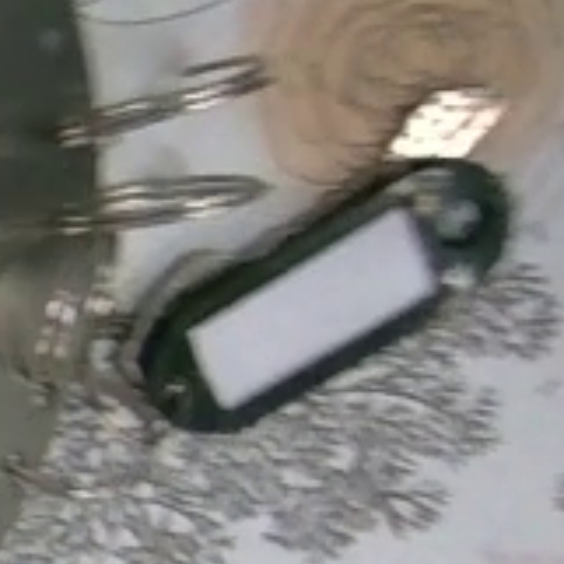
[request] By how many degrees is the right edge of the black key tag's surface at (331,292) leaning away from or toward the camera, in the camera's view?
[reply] Away by 32 degrees.
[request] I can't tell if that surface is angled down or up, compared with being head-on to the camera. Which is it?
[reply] Down.
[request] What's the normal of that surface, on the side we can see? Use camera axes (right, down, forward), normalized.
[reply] [0.51, 0.13, -0.85]
